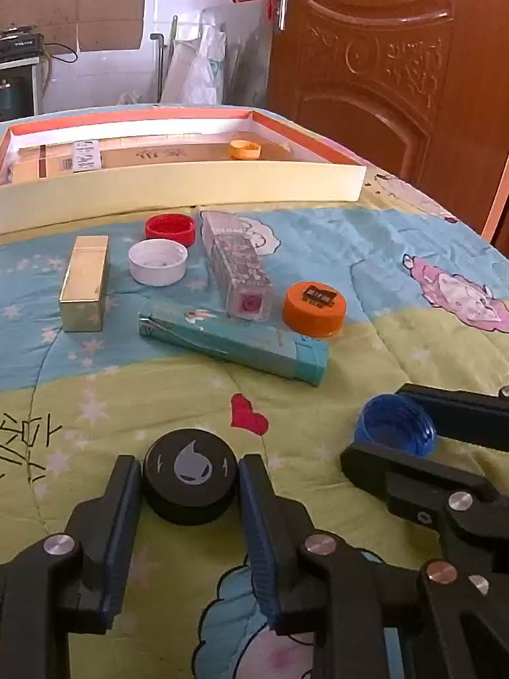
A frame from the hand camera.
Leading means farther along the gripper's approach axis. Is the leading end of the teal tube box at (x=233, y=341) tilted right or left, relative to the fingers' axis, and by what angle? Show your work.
Ends: left (x=139, y=316); right (x=326, y=368)
Axis, right to left (right, down, forward): [-0.96, -0.26, 0.11]
Fingers: [-0.16, -0.21, 0.96]
Result: 71° left.
